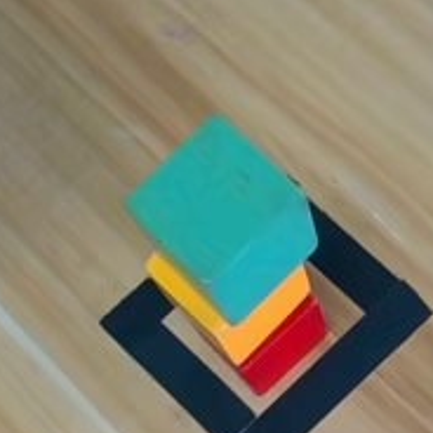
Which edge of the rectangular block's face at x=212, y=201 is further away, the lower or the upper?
Upper

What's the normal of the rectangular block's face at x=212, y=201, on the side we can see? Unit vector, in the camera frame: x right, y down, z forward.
(-0.22, -0.41, -0.89)

